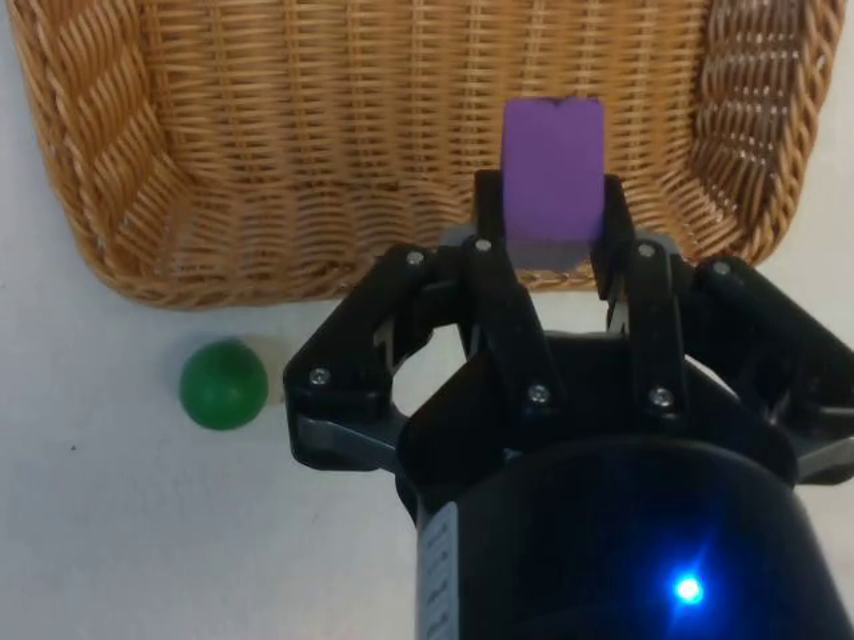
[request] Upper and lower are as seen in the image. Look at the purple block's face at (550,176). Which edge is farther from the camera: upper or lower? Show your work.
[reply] Normal (right, down, forward): (0.01, -0.22, -0.97)
Result: upper
